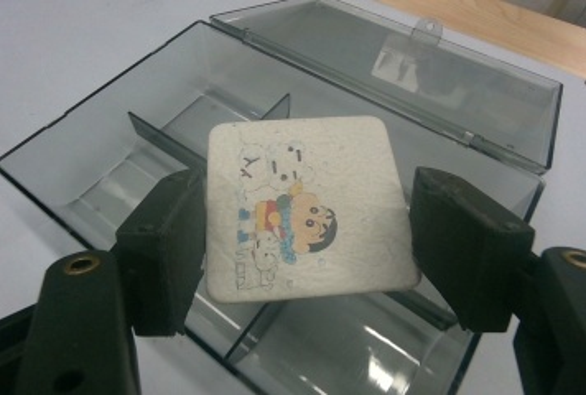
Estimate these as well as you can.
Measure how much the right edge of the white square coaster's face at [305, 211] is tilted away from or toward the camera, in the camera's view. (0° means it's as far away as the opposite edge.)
5 degrees away from the camera
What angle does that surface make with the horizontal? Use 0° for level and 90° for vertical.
11 degrees
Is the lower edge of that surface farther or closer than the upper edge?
closer
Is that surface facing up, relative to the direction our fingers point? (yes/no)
yes
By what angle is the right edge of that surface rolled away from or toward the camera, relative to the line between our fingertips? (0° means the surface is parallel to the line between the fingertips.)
1 degree away from the camera
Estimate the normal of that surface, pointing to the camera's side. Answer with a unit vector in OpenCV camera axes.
(0.04, -0.36, -0.93)
